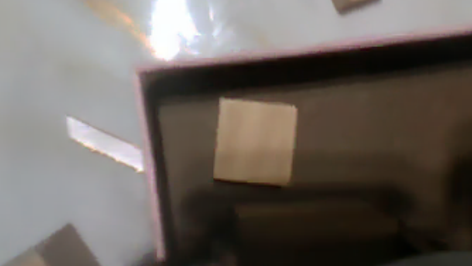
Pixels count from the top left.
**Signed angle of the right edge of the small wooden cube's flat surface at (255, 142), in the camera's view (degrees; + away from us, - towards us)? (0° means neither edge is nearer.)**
5

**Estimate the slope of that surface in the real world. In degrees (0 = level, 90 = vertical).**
4°.

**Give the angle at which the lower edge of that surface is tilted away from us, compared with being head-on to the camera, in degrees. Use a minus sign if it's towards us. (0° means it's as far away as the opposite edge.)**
8

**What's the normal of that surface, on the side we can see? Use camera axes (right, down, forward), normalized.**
x=0.06, y=0.13, z=-0.99

